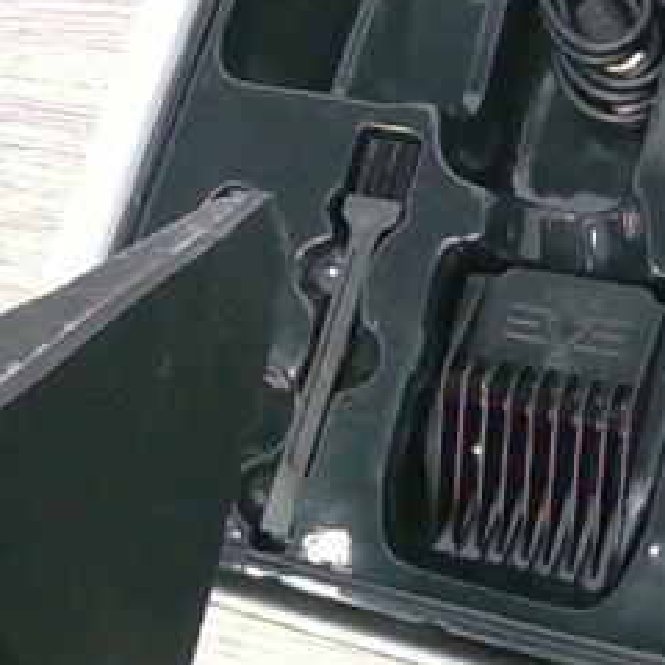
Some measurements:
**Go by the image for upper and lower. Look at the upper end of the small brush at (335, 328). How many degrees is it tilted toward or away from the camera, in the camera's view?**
Away by 7 deg

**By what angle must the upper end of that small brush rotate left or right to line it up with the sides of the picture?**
Turn it left by 16 deg

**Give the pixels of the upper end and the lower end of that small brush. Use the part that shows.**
(394, 129) and (273, 540)

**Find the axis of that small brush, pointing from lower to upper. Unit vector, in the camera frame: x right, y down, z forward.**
(0.27, -0.96, 0.11)

